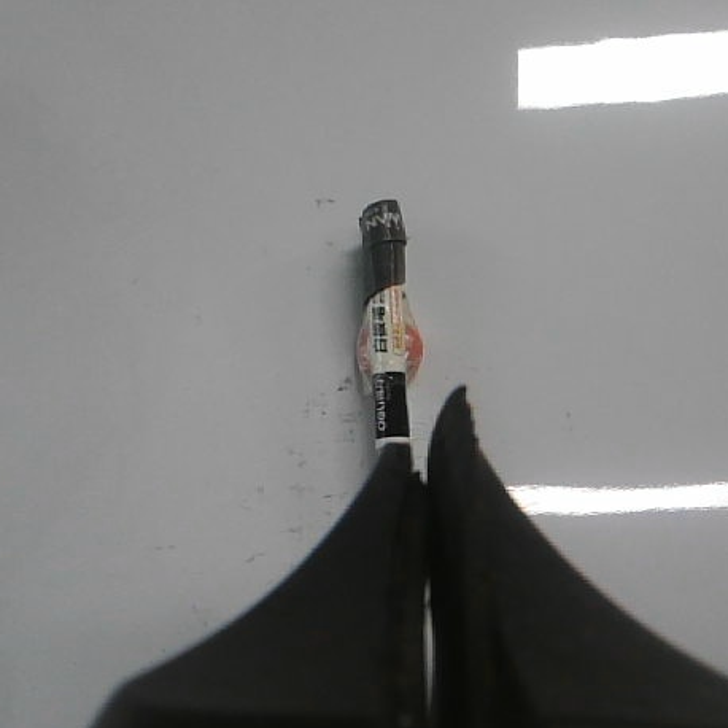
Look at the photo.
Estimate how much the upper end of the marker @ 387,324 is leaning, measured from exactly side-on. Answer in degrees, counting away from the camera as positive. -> 16
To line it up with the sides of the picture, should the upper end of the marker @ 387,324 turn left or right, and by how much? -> Turn it right by 2°.
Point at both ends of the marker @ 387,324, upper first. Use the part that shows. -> 382,201 and 392,448
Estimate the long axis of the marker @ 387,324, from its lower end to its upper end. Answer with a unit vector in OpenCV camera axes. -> [-0.03, -0.97, 0.22]
